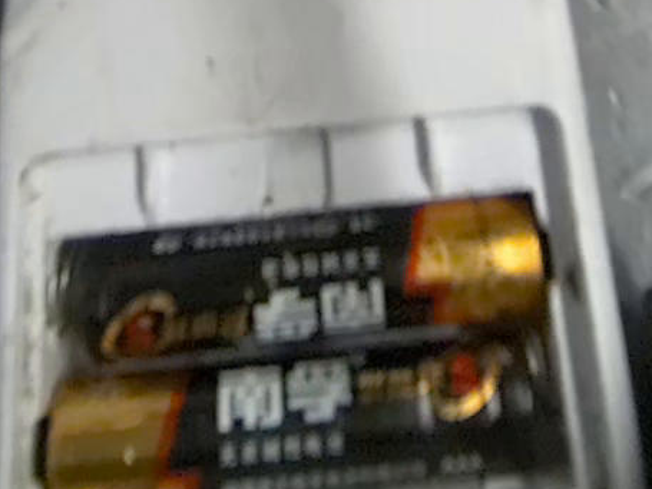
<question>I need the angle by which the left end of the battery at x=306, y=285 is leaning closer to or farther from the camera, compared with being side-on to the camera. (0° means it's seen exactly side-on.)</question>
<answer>Farther from the camera by 2 degrees</answer>
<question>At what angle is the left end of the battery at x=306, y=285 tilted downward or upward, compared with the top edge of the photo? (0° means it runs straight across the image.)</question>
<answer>Downward by 6 degrees</answer>
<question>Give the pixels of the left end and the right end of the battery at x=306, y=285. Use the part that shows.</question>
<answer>x=56, y=309 and x=549, y=261</answer>
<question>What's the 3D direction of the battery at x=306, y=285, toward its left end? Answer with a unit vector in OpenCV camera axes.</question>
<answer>[-1.00, 0.08, 0.01]</answer>
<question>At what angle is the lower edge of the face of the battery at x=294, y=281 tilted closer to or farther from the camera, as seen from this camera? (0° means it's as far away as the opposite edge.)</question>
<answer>Farther from the camera by 6 degrees</answer>
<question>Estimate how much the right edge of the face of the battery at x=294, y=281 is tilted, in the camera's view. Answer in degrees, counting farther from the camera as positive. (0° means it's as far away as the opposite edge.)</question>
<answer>-2</answer>
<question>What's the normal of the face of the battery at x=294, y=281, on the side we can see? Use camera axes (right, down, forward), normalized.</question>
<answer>[-0.01, 0.07, -1.00]</answer>
